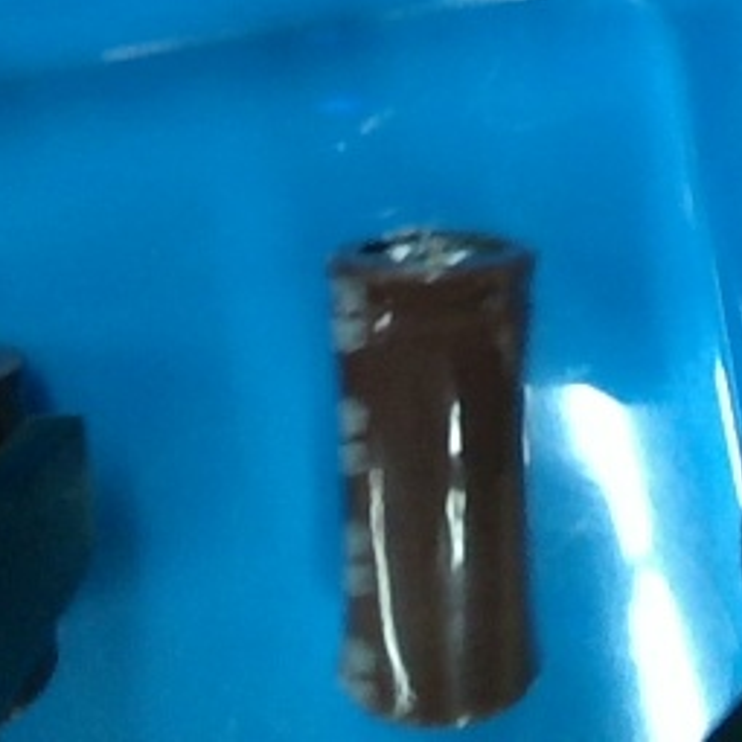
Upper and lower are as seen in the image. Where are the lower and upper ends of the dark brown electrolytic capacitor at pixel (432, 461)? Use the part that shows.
(433, 724) and (432, 230)
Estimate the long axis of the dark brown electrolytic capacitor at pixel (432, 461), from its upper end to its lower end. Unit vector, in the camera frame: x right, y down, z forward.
(0.02, 0.95, 0.31)
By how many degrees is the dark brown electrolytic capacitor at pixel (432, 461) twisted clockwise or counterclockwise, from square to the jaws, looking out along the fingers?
1° CW
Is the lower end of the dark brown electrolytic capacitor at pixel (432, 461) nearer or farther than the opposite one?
farther
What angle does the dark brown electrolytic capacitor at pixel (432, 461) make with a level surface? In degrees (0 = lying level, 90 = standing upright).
2°
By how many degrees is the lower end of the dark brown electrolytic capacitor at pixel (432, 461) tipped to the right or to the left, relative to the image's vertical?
0°
